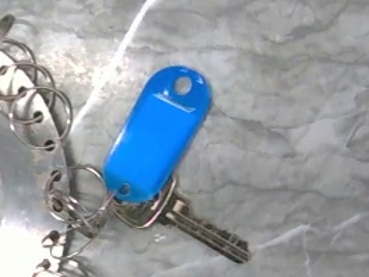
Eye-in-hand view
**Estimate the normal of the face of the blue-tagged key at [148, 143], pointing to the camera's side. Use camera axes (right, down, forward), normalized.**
(-0.13, -0.04, -0.99)

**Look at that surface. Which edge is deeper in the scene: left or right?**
Left

